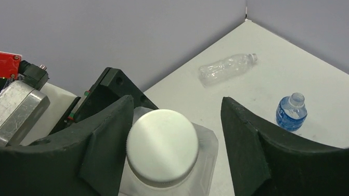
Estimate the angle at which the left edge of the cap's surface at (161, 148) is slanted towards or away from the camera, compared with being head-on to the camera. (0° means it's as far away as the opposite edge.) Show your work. Normal (right, down, forward): x=0.07, y=-0.49, z=-0.87
Result: 1 deg towards
